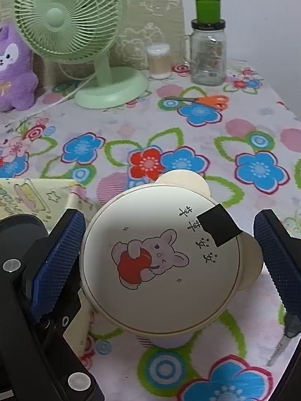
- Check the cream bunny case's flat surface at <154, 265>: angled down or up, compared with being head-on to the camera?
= Up.
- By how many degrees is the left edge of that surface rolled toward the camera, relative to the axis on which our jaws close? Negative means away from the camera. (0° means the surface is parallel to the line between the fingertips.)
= -5
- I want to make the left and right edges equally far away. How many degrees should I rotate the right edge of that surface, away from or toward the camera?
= Turn it away from the camera by 8 deg.
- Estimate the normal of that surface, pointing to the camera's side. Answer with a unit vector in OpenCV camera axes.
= x=-0.14, y=-0.40, z=-0.91
